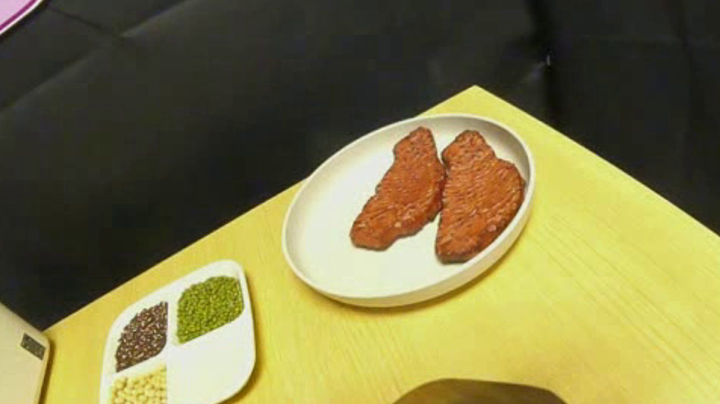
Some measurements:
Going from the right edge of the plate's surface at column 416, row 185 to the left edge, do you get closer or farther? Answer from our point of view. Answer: farther
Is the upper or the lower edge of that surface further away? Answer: upper
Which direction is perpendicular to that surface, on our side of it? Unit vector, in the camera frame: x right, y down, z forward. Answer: [-0.53, -0.64, -0.55]
